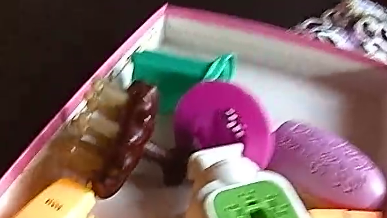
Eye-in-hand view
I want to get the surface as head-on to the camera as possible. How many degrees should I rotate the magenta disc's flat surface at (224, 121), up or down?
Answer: Turn it up by 2°.
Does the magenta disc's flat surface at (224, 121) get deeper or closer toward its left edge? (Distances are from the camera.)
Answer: Deeper.
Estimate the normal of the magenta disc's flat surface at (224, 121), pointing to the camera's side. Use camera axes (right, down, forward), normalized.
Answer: x=-0.40, y=0.00, z=-0.92
